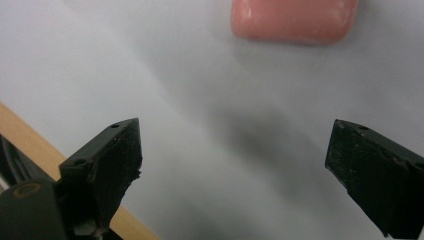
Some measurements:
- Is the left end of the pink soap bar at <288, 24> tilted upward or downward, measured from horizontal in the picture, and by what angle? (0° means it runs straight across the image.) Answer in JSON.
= {"direction": "up", "degrees": 3}
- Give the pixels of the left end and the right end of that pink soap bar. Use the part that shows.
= <232, 21> and <351, 27>
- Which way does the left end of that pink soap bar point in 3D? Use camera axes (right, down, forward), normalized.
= x=-0.98, y=-0.12, z=0.17
